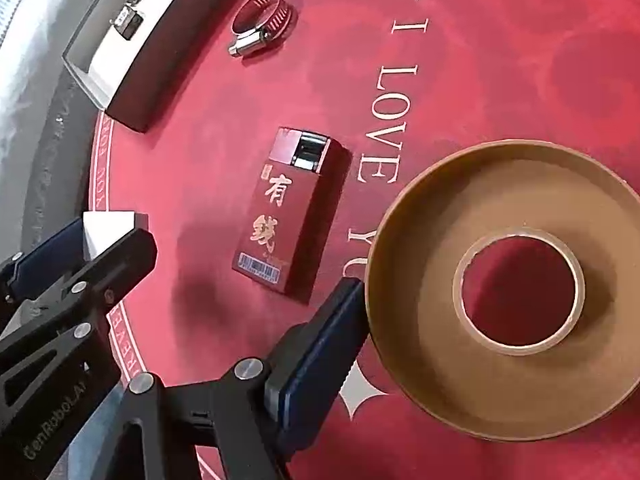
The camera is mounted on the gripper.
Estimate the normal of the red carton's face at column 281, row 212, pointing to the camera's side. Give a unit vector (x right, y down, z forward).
(-0.50, -0.16, -0.85)
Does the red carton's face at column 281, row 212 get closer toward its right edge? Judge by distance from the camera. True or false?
true
